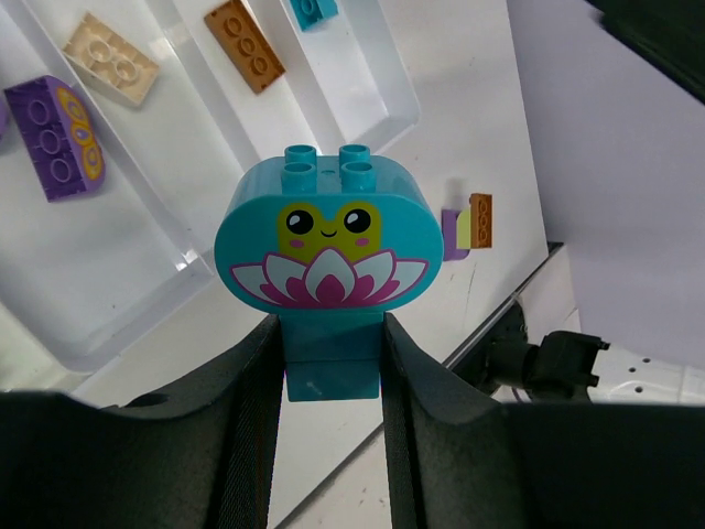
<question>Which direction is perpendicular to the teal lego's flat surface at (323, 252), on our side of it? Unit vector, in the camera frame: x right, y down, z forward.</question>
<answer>x=0.13, y=0.54, z=-0.83</answer>
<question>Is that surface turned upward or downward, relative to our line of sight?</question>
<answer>Down</answer>
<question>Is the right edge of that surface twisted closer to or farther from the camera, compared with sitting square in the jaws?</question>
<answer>Farther</answer>
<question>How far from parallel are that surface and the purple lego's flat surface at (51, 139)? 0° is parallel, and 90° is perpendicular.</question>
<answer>24°</answer>
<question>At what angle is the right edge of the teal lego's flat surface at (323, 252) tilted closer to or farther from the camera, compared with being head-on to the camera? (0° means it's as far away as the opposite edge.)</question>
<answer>Farther by 5°</answer>
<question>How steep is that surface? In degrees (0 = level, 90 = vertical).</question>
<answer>44°</answer>
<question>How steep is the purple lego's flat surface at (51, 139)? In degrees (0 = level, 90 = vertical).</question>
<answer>56°</answer>
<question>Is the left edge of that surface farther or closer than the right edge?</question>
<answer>Farther</answer>
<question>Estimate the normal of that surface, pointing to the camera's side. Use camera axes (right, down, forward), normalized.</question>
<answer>x=-0.20, y=0.30, z=-0.93</answer>
